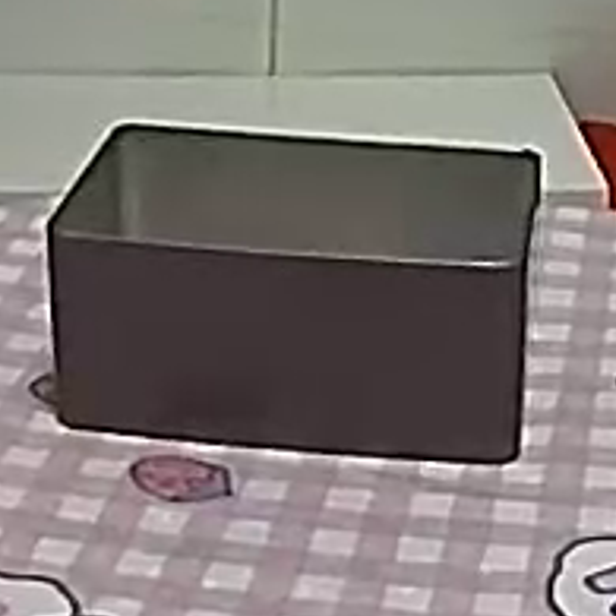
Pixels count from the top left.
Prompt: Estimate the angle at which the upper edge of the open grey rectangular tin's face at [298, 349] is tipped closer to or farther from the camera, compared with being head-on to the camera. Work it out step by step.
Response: Normal (right, down, forward): (-0.15, 0.43, -0.89)
Result: closer by 27 degrees

